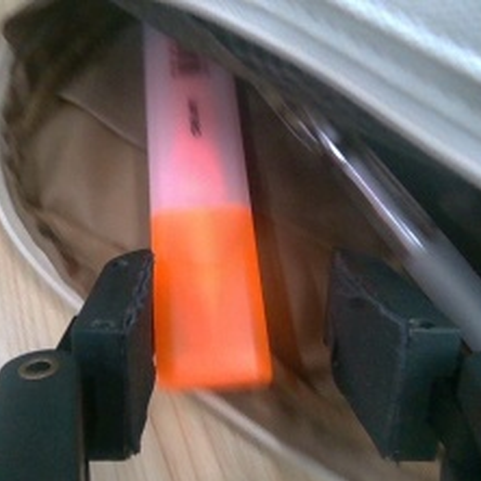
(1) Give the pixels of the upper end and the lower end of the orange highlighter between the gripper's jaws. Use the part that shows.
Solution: <178, 25> and <220, 389>
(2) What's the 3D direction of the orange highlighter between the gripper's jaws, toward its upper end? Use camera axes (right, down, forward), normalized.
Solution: x=-0.13, y=-0.91, z=0.38
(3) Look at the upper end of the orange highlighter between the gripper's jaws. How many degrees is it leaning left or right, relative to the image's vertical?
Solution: 7° left
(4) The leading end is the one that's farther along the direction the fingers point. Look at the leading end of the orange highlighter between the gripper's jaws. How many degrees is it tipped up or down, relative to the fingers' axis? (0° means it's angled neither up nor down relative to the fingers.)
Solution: 52° up
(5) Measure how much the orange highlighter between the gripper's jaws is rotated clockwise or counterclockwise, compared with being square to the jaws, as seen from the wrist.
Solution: 8° counterclockwise
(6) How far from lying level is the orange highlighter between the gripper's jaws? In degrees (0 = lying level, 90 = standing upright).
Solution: 3°
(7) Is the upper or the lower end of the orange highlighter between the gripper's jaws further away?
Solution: The upper end
